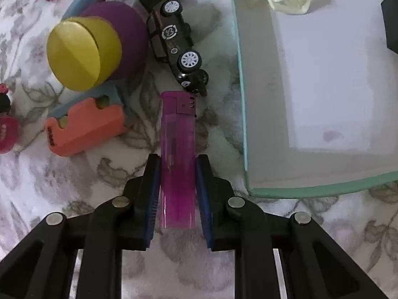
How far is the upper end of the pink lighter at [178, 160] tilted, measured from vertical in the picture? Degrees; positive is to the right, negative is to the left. 1
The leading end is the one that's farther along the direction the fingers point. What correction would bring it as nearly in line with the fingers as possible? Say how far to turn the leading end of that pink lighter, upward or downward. Turn it downward by 62°.
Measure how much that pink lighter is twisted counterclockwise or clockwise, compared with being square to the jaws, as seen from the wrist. 0°.
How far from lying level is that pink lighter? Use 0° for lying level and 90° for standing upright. 1°.
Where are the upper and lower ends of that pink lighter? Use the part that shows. [179, 91] and [177, 228]
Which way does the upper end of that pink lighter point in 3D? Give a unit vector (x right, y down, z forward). [0.00, -1.00, 0.01]
